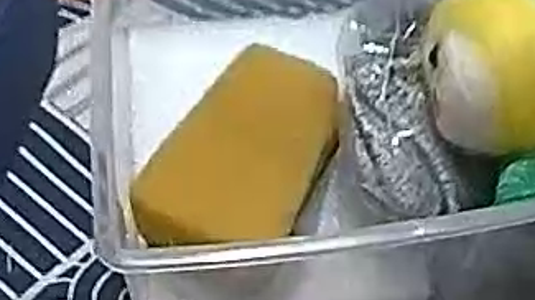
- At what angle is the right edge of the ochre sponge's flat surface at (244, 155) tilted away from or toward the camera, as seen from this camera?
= toward by 3°
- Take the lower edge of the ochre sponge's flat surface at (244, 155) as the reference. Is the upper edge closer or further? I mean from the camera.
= further
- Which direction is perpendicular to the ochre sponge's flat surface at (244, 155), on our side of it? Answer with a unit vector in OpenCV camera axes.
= (-0.03, -0.57, -0.82)
